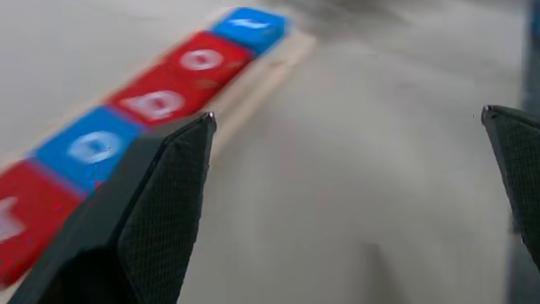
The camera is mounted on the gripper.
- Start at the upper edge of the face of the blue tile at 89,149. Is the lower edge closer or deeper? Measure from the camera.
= Closer.
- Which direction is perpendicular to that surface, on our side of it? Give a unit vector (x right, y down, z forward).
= [0.06, -0.61, -0.79]
